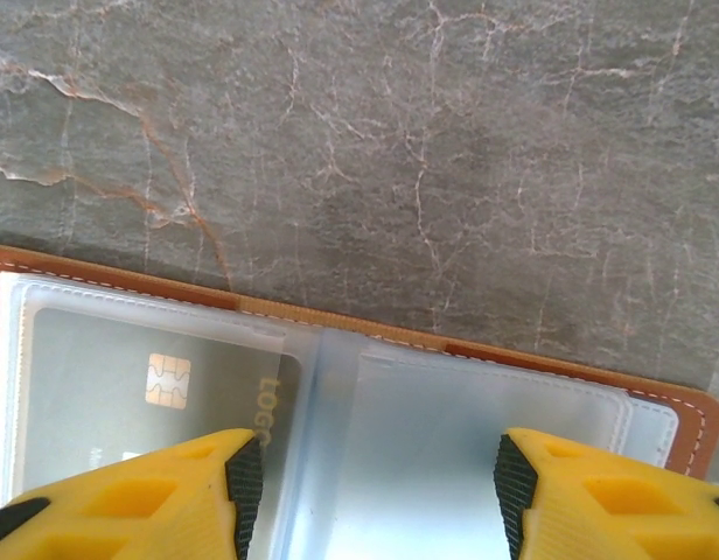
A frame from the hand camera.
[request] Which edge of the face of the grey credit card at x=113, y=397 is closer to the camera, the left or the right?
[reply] right
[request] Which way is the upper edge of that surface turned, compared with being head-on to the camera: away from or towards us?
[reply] towards
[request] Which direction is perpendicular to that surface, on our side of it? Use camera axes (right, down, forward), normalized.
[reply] (-0.11, 0.14, -0.98)
